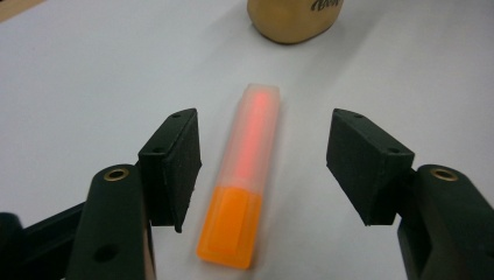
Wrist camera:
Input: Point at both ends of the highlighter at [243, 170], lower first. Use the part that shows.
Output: [220, 264] and [265, 84]
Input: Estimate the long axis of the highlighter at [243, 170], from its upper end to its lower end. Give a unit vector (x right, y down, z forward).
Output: x=-0.21, y=0.81, z=-0.55
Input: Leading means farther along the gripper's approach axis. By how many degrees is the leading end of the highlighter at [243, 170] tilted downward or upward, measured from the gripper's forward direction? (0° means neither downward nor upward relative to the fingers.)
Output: Up by 38°
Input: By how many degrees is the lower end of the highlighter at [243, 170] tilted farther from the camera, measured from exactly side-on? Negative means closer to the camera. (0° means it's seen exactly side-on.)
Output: -30
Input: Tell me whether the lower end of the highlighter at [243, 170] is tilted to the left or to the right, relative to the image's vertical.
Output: Left
